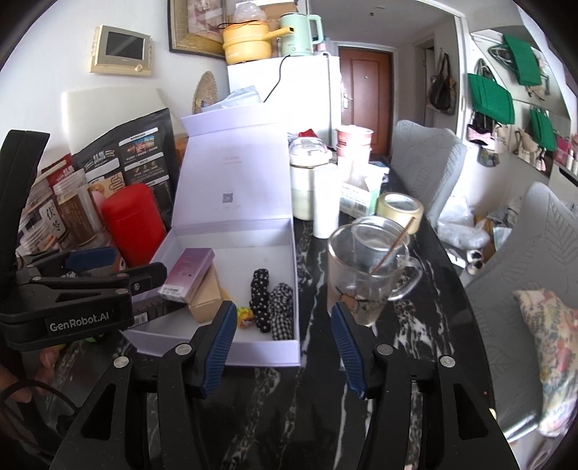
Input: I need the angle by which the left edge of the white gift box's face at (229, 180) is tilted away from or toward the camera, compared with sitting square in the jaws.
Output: Away from the camera by 4 degrees
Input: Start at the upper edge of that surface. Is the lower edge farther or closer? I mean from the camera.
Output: Closer
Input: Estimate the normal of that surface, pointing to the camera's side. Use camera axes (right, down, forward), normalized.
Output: [-0.04, -0.31, -0.95]
